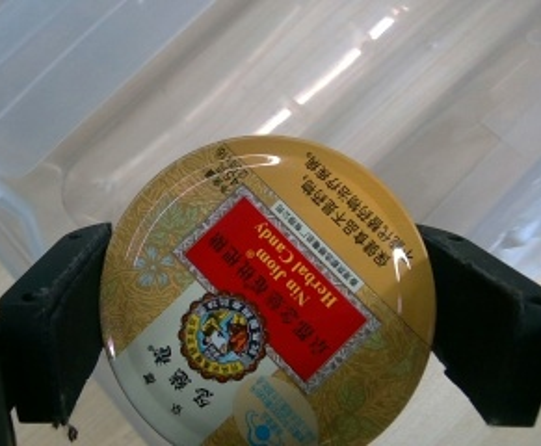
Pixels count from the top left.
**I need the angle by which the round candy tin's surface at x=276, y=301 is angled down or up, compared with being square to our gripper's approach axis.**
22° up

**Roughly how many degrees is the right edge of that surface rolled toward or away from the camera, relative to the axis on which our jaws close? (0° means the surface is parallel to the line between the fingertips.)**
2° toward the camera

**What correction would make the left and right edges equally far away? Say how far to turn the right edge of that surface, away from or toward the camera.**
Turn it 5° toward the camera

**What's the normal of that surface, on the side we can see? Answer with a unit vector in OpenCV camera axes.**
x=0.08, y=-0.07, z=-0.99

